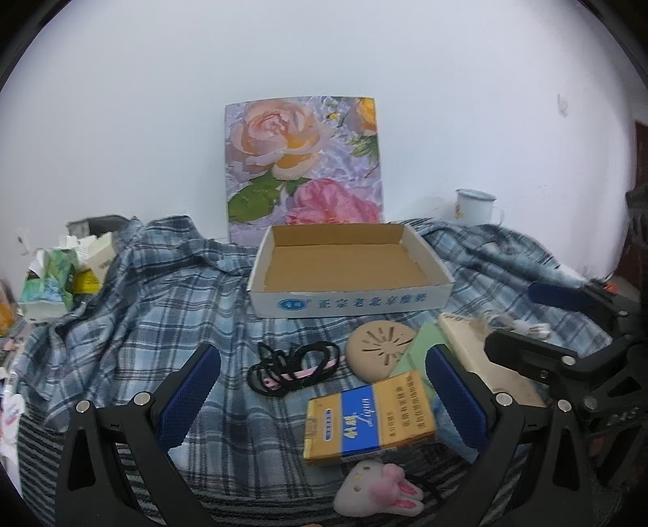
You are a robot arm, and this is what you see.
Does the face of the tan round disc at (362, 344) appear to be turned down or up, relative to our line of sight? up
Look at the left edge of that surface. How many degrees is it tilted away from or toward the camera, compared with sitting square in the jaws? toward by 4°
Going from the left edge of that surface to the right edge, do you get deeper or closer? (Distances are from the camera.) deeper
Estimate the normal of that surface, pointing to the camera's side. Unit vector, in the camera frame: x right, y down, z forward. [0.08, -0.89, -0.44]
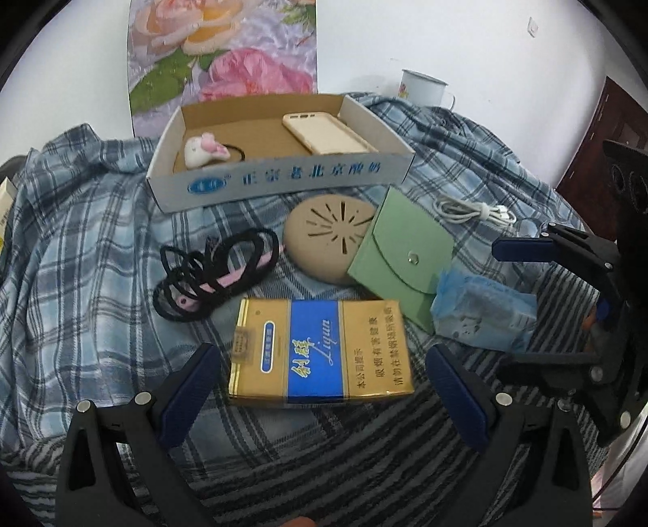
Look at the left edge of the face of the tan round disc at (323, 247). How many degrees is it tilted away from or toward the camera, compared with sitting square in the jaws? toward by 9°
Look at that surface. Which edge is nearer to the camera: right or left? left
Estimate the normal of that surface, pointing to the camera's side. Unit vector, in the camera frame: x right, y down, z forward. [0.16, -0.63, -0.76]
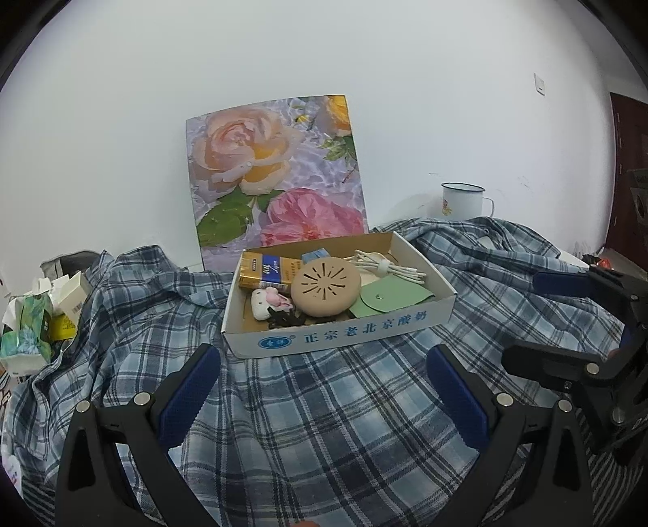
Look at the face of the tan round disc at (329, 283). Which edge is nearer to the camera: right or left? right
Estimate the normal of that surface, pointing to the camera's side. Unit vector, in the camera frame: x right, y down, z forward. [-0.23, -0.65, -0.72]
